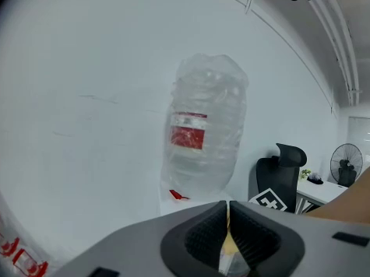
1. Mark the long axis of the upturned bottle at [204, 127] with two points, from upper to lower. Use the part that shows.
[219, 53] and [193, 199]
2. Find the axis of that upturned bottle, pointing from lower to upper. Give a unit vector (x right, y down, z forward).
[0.15, -0.98, -0.12]
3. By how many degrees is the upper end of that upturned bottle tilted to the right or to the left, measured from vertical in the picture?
10 deg to the right.
